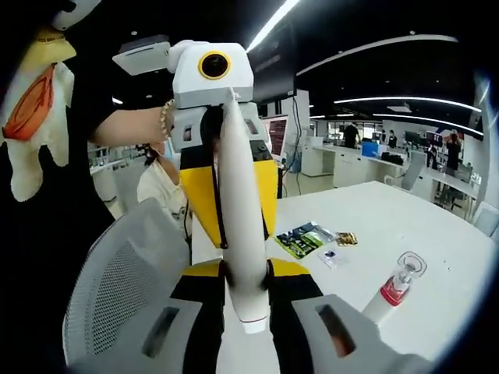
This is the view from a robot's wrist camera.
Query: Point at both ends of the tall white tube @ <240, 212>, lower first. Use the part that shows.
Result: <252, 333> and <232, 89>
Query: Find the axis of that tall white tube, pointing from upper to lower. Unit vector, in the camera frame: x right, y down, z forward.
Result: (0.08, 1.00, -0.03)
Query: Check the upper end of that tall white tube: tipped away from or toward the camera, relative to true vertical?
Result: Away
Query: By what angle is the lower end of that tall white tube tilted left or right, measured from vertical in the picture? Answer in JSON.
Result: {"direction": "right", "degrees": 5}
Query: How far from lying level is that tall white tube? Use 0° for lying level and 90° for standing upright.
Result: 70°
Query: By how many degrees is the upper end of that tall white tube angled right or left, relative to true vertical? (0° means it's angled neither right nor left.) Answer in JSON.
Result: {"direction": "left", "degrees": 1}
